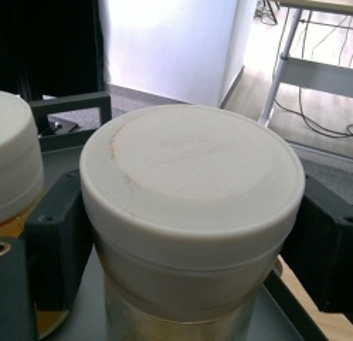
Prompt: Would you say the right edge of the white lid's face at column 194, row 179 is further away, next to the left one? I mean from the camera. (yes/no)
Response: Yes

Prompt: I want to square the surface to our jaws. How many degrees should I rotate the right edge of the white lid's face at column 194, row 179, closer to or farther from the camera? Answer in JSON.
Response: {"turn": "closer", "degrees": 2}

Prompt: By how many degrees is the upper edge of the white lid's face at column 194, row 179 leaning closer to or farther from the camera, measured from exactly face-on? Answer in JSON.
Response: {"direction": "farther", "degrees": 47}

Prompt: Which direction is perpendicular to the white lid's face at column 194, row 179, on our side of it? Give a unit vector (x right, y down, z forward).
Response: (0.08, -0.74, -0.67)

